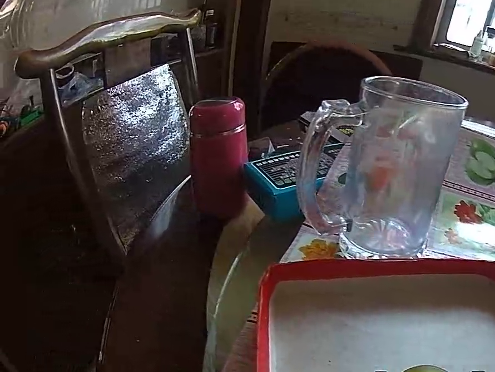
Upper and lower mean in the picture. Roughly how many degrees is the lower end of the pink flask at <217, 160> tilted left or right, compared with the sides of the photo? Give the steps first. Ends: lower <221, 223>; upper <218, 98>
Result: 2 degrees right.
